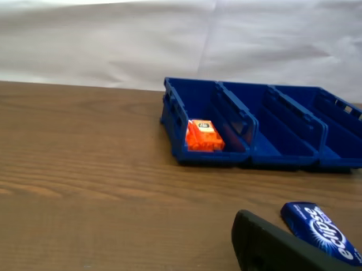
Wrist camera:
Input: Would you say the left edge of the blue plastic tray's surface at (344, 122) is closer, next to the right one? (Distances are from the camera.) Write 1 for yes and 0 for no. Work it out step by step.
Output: Normal (right, down, forward): x=-0.93, y=-0.08, z=-0.37
Result: 0
